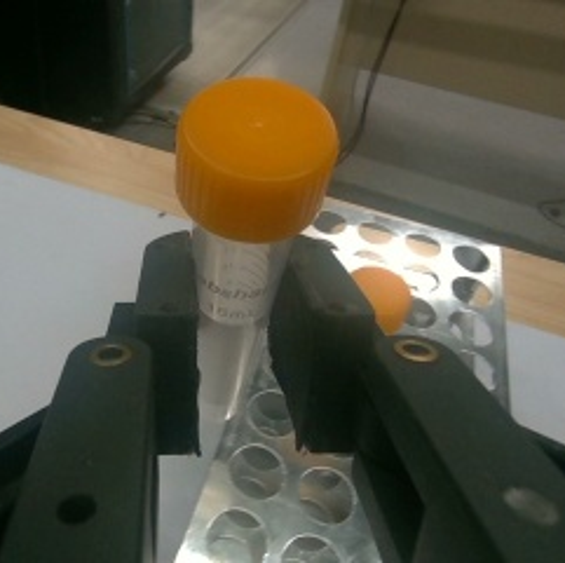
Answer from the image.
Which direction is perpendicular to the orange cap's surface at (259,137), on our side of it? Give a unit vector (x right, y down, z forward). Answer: (0.23, -0.36, -0.90)
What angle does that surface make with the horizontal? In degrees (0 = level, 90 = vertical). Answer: 22 deg.
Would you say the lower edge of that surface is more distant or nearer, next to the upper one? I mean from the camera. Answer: Nearer.
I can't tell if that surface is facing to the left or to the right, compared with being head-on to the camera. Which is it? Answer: Right.
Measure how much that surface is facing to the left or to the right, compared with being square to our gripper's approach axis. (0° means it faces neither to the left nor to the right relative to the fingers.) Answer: Right by 5 deg.
